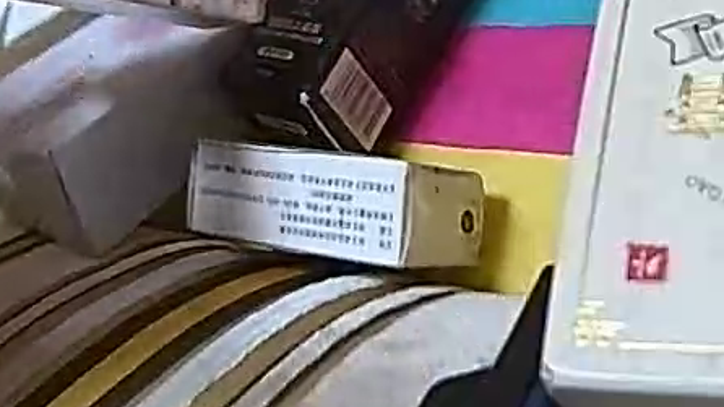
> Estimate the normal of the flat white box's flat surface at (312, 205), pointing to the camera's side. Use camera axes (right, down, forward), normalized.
[-0.61, -0.04, -0.79]
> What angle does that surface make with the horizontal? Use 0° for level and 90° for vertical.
29 degrees.
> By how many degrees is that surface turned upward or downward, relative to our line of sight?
Upward by 3 degrees.
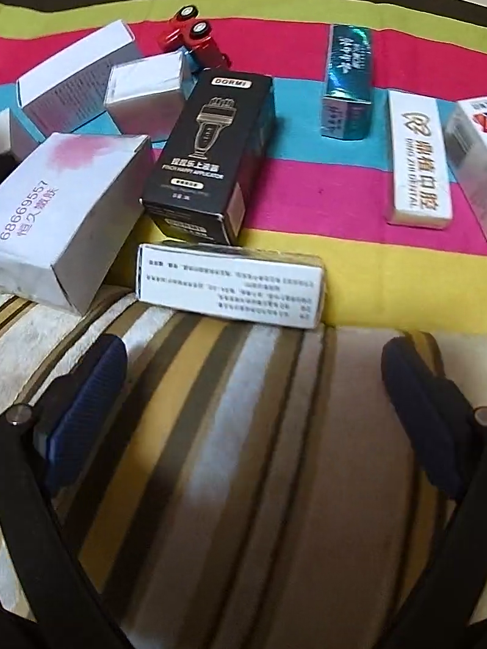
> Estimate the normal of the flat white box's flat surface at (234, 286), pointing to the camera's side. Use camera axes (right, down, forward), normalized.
[-0.18, 0.26, -0.95]
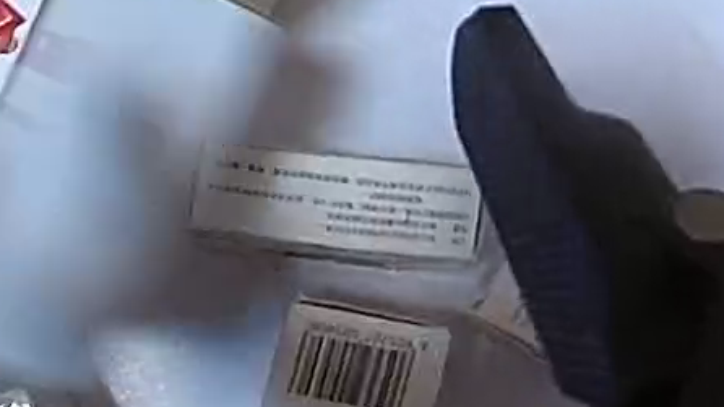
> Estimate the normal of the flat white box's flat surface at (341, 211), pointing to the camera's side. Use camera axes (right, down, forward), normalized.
[0.03, -0.17, -0.99]
